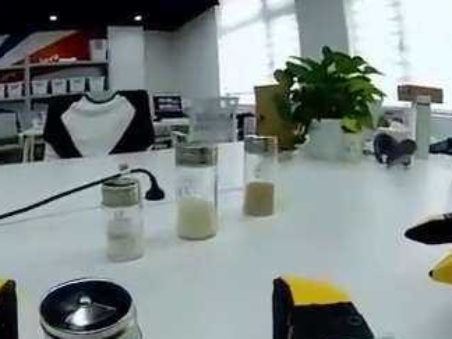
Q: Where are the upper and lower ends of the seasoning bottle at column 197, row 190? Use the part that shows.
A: column 195, row 142 and column 198, row 239
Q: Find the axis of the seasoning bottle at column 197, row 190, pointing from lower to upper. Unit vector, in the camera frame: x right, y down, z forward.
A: [-0.01, -0.97, -0.23]
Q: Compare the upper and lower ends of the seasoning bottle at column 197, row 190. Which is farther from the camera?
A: The lower end
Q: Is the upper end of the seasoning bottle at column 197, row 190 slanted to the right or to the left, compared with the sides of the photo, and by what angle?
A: To the left by 1°
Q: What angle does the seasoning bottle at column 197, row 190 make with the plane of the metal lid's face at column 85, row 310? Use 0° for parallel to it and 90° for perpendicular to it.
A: 88°
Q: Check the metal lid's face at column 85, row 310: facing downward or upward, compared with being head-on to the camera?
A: Upward
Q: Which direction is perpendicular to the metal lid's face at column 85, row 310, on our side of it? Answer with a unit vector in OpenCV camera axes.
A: [0.01, -0.97, -0.26]
